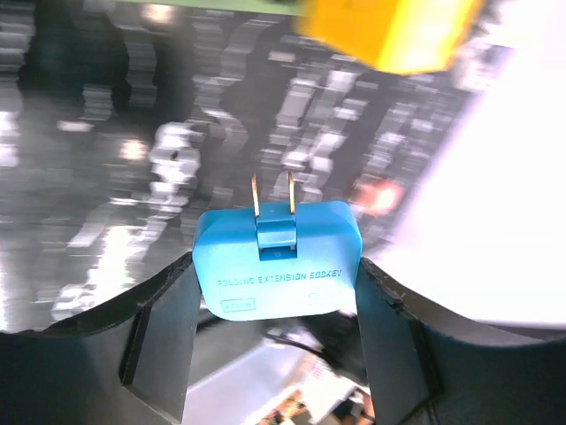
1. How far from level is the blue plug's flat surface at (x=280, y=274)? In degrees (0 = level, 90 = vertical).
39°.
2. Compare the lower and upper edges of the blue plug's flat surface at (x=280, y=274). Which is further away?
The lower edge.
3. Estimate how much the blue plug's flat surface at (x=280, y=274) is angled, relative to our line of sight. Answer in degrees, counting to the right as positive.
6
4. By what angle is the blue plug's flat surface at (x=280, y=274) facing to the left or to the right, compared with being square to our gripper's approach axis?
To the right by 5°.
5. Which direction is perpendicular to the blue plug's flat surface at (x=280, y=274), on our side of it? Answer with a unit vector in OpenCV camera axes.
[0.08, 0.58, -0.81]
